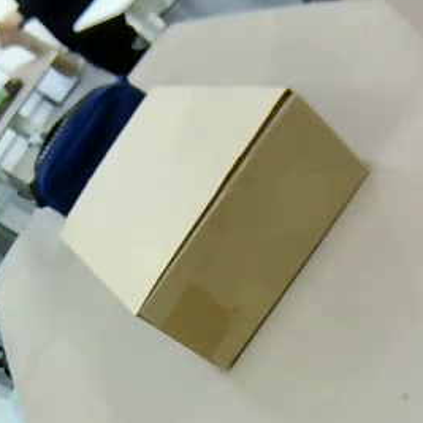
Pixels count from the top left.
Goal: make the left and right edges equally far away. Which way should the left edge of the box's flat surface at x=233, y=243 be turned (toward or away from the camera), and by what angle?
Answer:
Turn it 26° away from the camera.
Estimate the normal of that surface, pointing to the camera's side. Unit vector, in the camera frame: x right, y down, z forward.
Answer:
[0.39, 0.18, -0.90]
